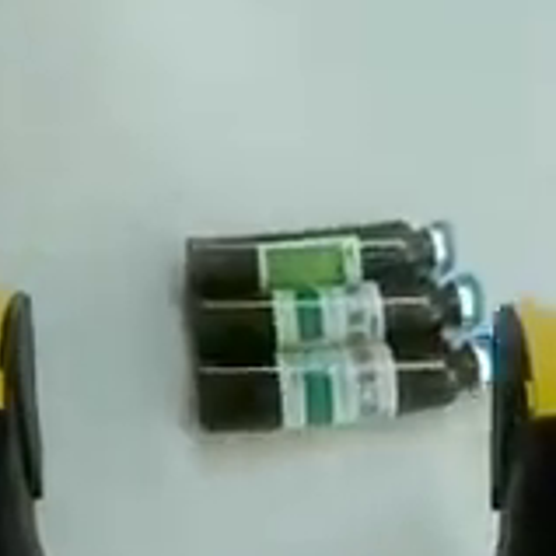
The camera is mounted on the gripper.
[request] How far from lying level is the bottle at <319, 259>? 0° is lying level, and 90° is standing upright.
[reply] 1°
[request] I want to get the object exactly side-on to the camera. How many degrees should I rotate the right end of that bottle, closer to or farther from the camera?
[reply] turn it 8° closer to the camera
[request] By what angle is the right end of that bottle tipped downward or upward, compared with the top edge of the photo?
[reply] 5° up
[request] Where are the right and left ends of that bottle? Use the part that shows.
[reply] <453, 243> and <186, 268>
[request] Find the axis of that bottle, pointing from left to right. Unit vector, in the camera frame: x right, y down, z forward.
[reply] x=0.99, y=-0.08, z=0.07
